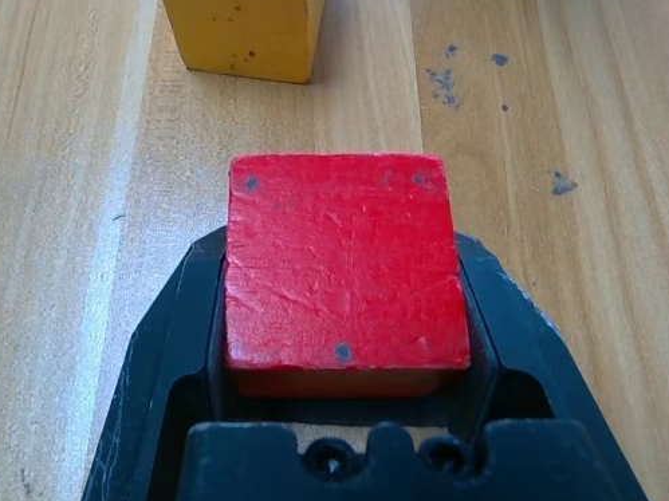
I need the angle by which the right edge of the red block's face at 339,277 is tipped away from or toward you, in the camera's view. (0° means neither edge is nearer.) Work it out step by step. Normal (right, down, forward): (0.07, -0.31, -0.95)
Result: 5° away
